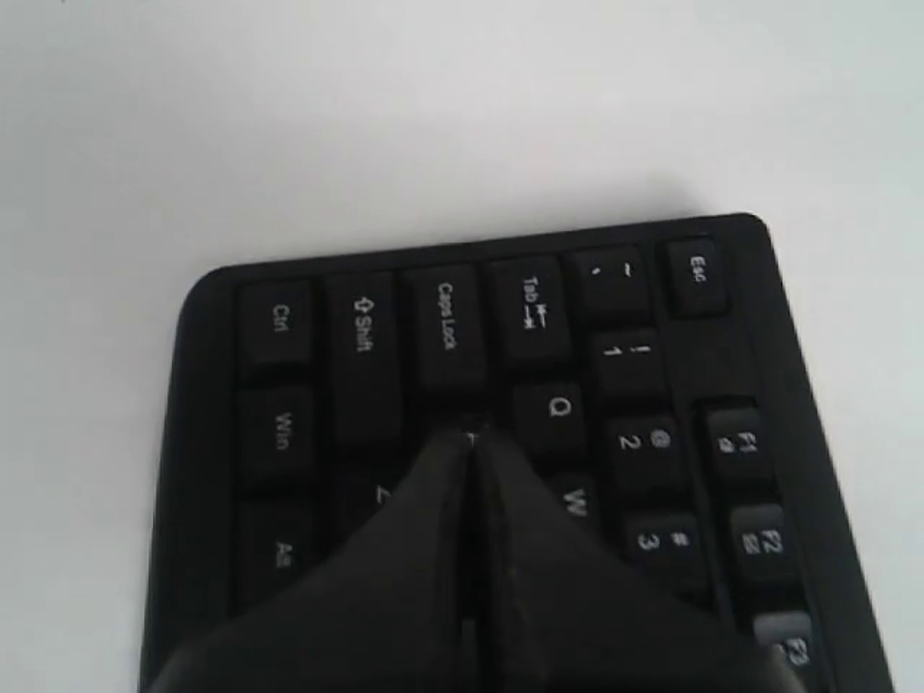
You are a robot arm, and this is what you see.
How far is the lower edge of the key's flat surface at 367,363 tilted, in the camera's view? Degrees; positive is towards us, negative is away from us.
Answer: 18
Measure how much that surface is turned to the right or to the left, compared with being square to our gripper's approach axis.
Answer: 5° left
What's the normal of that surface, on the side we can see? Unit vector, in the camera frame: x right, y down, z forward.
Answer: [-0.04, -0.32, -0.95]
